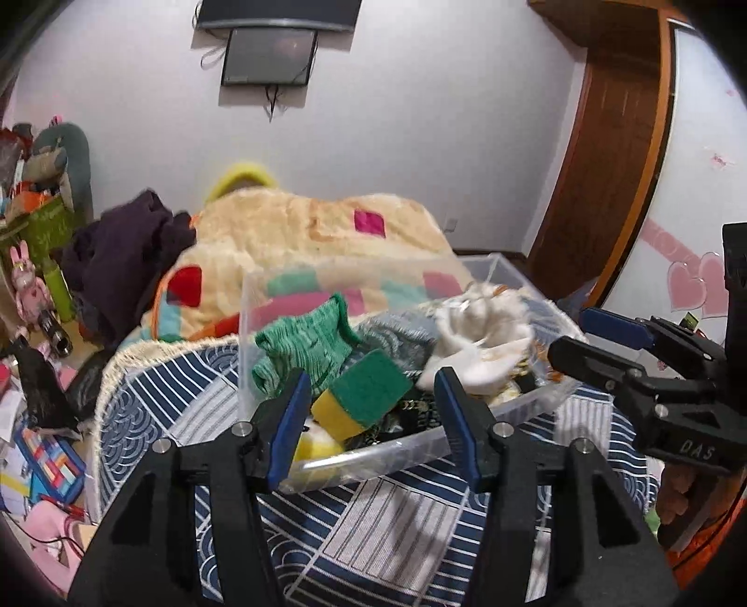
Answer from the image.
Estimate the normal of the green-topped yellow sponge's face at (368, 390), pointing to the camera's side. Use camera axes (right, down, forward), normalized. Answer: (0.40, -0.63, -0.67)
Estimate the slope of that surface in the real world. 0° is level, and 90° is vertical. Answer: 18 deg.
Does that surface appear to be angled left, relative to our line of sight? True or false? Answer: False.
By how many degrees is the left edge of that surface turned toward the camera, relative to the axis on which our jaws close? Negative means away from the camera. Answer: 23
